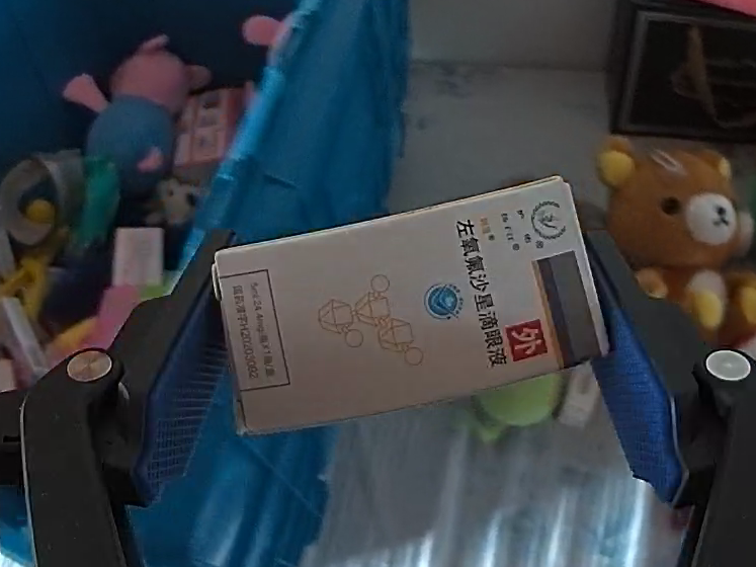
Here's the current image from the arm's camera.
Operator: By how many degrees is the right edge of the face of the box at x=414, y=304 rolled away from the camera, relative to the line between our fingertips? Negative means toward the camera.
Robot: -1
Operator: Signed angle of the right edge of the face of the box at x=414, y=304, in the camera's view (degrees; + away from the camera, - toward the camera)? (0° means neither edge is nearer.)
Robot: -1
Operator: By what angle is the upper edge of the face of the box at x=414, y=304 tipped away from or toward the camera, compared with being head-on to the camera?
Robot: 3 deg away from the camera
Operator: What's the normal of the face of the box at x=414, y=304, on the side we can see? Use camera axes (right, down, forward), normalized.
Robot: (-0.07, -0.08, -0.99)
